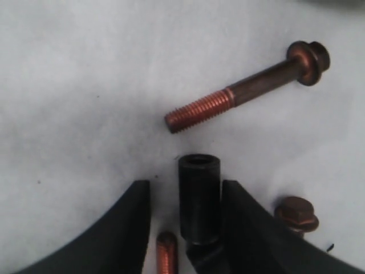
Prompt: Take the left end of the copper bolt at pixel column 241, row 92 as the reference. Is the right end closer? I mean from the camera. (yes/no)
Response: no

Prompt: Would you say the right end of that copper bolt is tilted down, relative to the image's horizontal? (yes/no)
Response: no

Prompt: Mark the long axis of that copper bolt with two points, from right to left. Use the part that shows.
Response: column 328, row 52 and column 167, row 126

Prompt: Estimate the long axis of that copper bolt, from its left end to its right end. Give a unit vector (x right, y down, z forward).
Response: [0.90, -0.42, 0.14]

